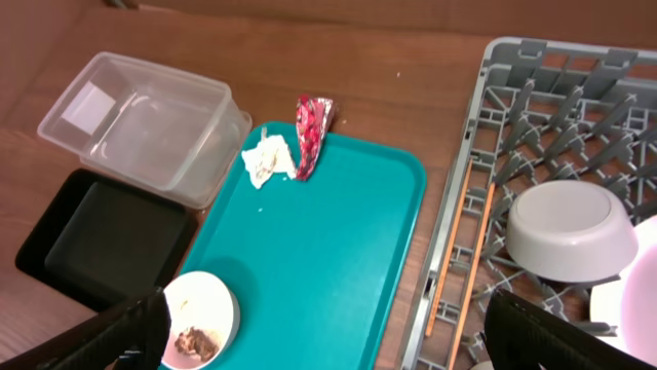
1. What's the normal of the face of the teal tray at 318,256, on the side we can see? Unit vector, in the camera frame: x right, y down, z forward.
x=-0.20, y=-0.38, z=-0.90
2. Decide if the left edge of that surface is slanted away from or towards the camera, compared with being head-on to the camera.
Away from the camera.
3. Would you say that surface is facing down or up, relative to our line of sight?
Up.
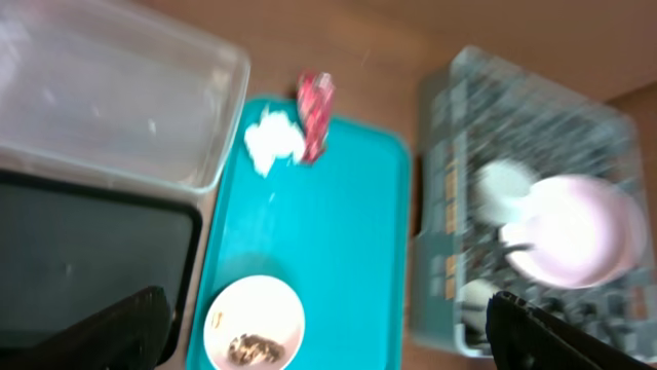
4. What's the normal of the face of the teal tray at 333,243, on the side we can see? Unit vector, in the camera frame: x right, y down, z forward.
x=0.39, y=-0.21, z=-0.90
